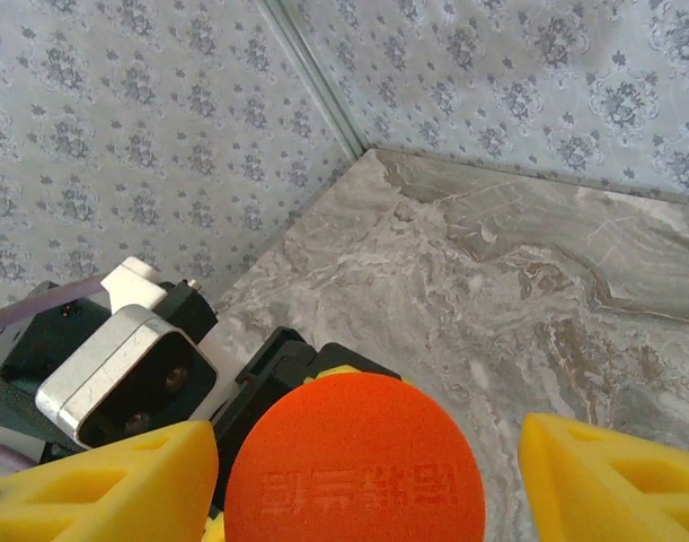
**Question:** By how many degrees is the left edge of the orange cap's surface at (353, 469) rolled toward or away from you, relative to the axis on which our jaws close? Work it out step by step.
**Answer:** Normal (right, down, forward): [-0.08, -0.56, -0.82]
Line between the fingertips: [1.00, -0.02, -0.05]
Result: 2 degrees away.

